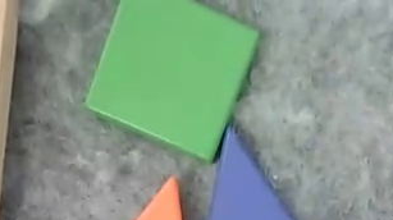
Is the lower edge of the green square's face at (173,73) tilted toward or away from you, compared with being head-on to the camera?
Toward me.

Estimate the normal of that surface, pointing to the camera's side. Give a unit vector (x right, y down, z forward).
[-0.04, -0.20, -0.98]

